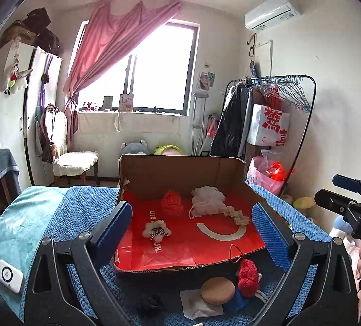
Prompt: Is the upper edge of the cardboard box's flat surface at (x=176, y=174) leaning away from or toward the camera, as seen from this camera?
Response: toward the camera

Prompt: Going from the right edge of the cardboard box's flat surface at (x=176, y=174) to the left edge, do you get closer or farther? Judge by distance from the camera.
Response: closer

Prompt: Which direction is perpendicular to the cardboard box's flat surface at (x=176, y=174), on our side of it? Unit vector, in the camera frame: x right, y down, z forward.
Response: [0.21, 0.33, -0.92]

